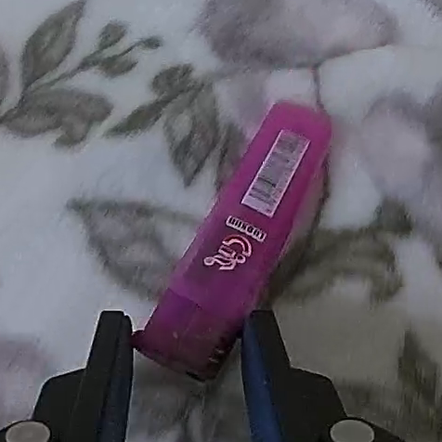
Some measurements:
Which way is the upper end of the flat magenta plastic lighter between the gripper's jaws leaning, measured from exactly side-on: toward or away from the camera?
Away.
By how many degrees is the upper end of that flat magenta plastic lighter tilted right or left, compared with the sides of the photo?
29 degrees right.
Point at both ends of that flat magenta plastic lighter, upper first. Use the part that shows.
(315, 105) and (170, 370)
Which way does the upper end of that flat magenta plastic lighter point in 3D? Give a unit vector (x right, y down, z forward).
(0.45, -0.79, 0.42)
